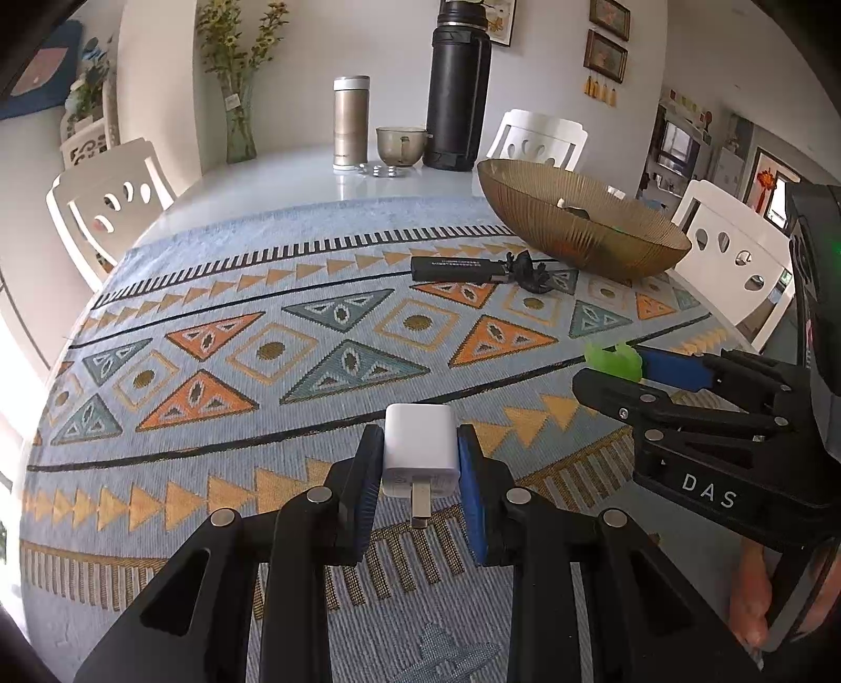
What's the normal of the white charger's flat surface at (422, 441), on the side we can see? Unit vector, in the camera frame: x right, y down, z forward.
[0.00, -0.73, -0.68]
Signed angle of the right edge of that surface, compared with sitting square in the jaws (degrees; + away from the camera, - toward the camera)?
-1
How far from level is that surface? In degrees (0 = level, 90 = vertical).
4°
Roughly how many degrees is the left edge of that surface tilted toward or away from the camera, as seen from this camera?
0°
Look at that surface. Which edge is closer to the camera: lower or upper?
Lower
